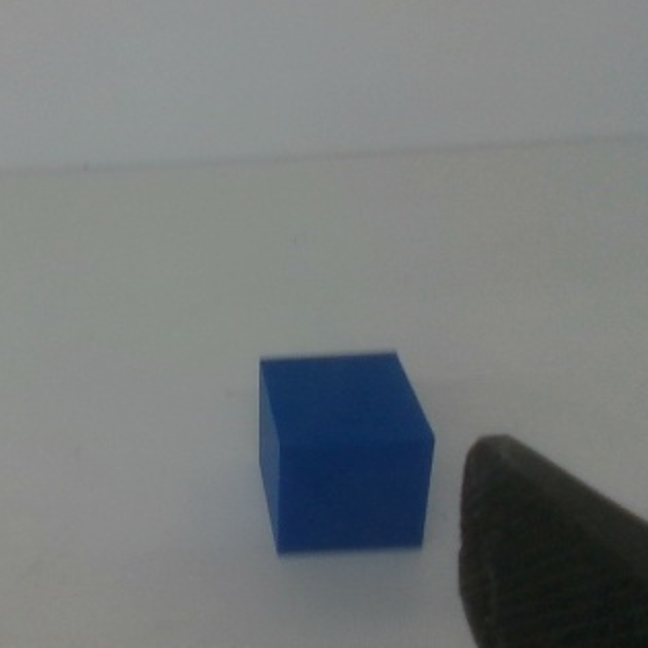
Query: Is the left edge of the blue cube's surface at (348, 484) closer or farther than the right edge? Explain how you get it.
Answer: Normal (right, down, forward): x=0.15, y=0.60, z=-0.79
Result: closer
